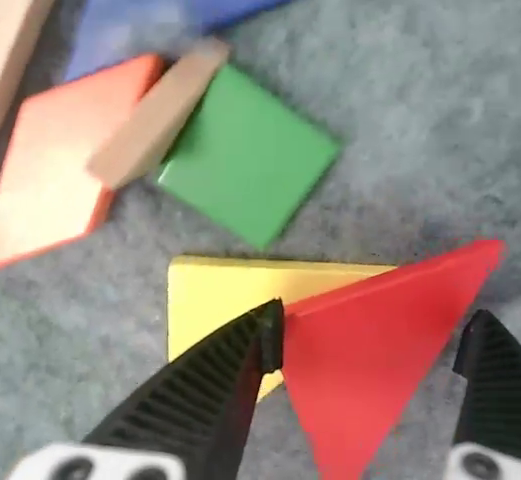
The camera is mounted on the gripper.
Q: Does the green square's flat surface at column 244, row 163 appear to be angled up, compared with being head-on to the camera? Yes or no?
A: no
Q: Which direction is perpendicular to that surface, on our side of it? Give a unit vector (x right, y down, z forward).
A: (-0.06, 0.32, -0.94)
